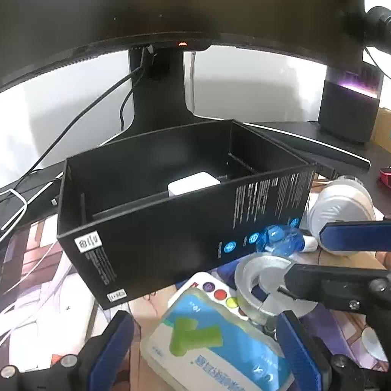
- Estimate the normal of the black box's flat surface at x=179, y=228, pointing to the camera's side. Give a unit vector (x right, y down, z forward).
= x=0.41, y=0.50, z=-0.77
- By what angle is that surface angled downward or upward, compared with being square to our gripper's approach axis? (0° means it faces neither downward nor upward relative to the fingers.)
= down by 32 degrees
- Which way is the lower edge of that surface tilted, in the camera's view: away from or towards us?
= away
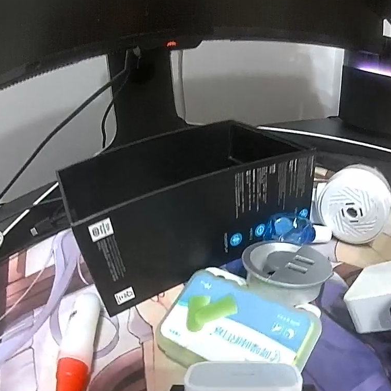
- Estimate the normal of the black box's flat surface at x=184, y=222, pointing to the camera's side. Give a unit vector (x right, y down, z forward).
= x=0.45, y=0.36, z=-0.82
